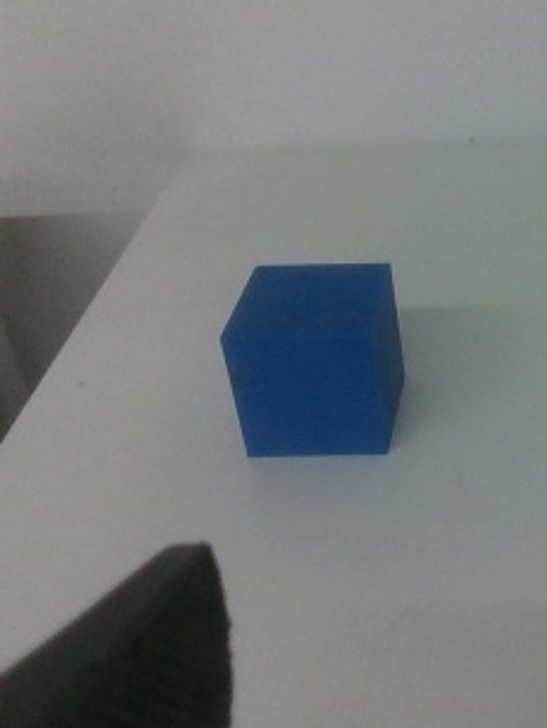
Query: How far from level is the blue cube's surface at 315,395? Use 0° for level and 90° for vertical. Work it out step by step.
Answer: Normal (right, down, forward): x=-0.17, y=0.59, z=-0.79
Up: x=-0.17, y=-0.84, z=-0.52
Result: 87°
